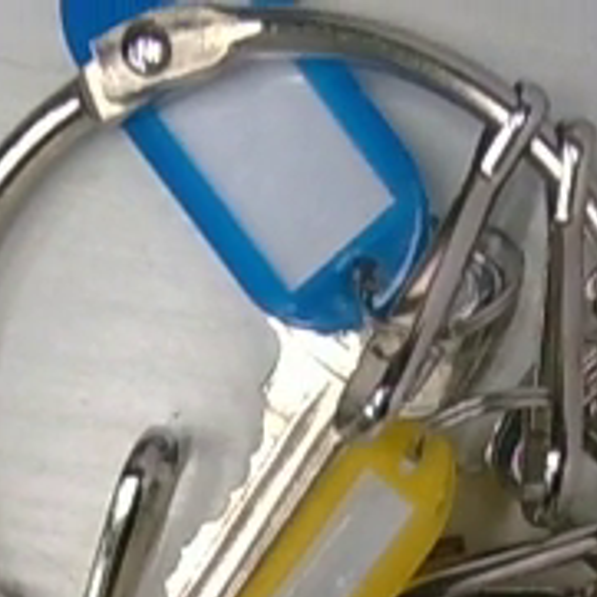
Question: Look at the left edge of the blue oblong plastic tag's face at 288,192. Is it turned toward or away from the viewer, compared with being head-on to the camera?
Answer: Away from the viewer

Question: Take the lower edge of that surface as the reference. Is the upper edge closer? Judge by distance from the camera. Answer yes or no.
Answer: No

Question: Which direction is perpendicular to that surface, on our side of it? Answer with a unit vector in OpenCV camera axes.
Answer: (-0.18, -0.20, -0.96)

